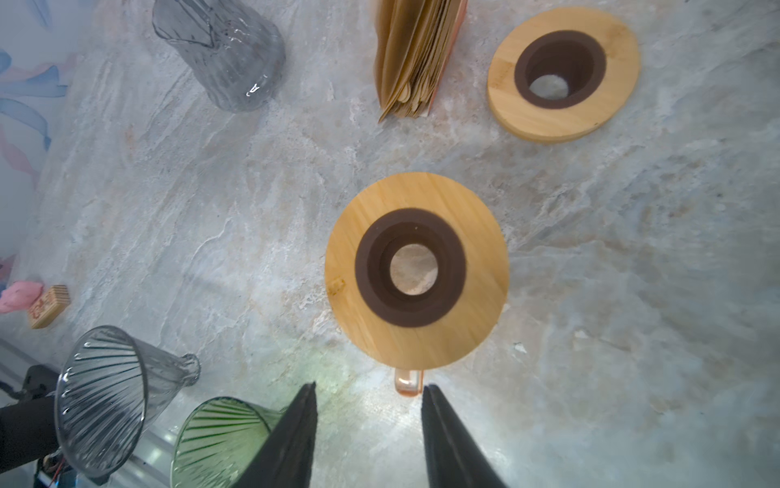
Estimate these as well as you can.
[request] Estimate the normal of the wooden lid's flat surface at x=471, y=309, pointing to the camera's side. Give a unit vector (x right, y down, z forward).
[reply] [-0.22, -0.15, -0.96]
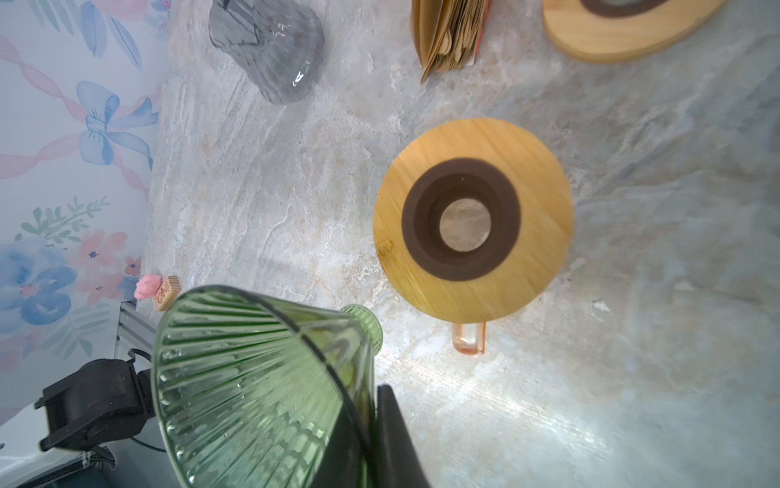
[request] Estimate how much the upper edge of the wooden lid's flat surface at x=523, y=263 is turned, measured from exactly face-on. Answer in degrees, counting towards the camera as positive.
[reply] 0
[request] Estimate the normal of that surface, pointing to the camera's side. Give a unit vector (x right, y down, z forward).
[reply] [-0.44, -0.06, -0.90]
